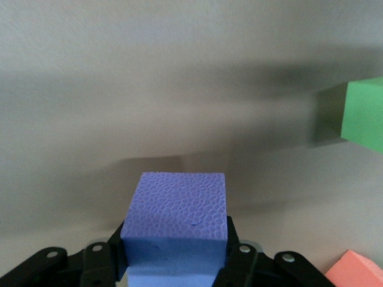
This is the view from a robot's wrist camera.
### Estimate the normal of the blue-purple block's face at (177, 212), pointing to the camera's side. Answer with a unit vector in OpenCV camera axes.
[-0.06, -0.86, -0.51]

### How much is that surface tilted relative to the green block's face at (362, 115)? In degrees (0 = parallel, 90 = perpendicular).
89°.

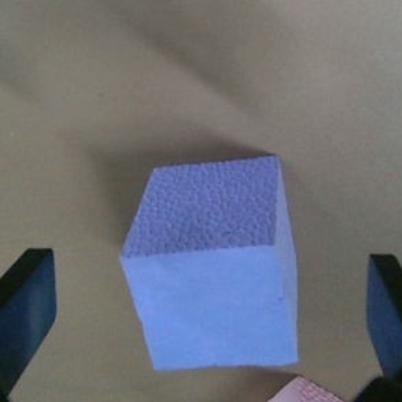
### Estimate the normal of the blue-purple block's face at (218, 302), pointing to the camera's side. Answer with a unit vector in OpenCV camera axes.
[-0.15, 0.58, -0.80]

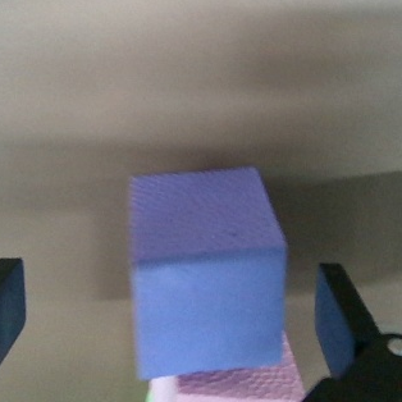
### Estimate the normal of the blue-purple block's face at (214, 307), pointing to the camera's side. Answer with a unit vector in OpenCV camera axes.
[0.08, 0.50, -0.86]

